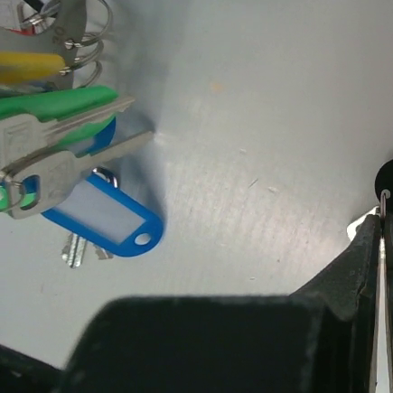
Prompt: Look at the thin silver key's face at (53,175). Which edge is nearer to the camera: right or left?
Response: left

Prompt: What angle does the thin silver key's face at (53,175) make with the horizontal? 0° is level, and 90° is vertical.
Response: 88°

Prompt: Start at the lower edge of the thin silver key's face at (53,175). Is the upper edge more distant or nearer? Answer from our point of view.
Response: nearer

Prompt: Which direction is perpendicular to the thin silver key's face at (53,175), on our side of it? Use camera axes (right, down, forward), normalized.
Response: x=0.80, y=0.47, z=-0.36

